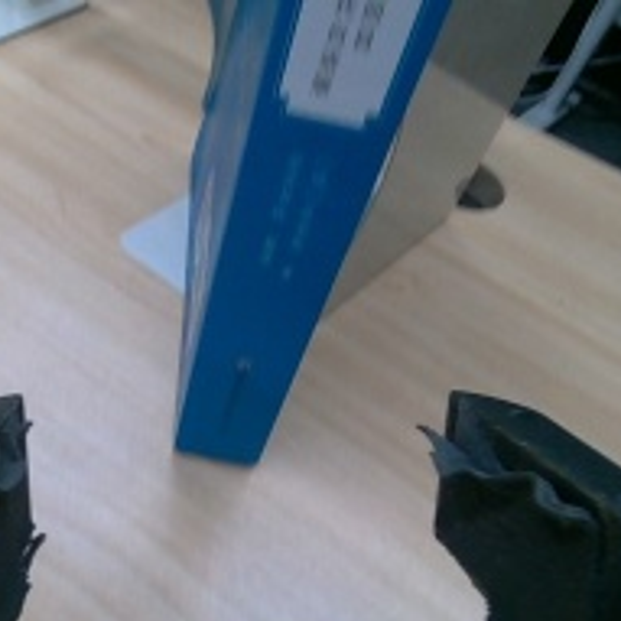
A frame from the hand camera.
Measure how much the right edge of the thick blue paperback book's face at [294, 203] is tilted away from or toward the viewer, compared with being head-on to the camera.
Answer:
2° toward
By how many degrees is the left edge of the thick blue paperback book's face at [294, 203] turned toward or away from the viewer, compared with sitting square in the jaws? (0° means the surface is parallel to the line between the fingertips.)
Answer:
9° away
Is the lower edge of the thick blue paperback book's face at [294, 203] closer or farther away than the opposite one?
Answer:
farther away
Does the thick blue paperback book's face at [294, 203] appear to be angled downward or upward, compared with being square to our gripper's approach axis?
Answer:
down
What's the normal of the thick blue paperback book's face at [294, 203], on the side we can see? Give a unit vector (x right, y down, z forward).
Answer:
[-0.02, 0.66, -0.75]
